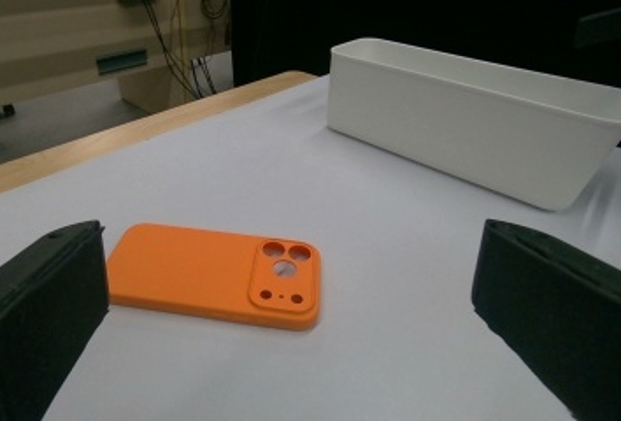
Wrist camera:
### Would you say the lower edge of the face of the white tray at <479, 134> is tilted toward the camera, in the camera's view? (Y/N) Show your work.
Normal (right, down, forward): (-0.59, 0.47, -0.65)
Result: N

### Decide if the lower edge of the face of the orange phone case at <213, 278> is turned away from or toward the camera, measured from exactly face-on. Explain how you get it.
Normal (right, down, forward): (0.11, -0.79, -0.61)
Result: Toward.

